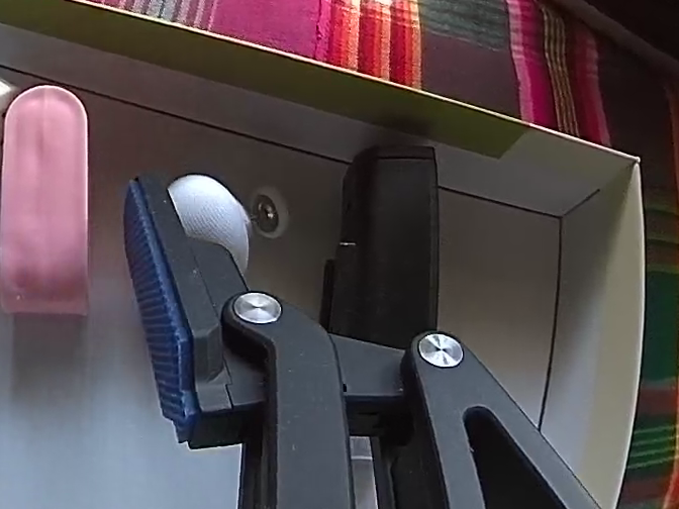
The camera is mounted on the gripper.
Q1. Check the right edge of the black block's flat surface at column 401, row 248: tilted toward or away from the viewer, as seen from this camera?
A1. Away

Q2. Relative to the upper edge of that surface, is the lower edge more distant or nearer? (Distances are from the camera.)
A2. Nearer

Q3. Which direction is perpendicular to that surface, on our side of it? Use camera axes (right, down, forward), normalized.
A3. [0.19, -0.27, -0.94]

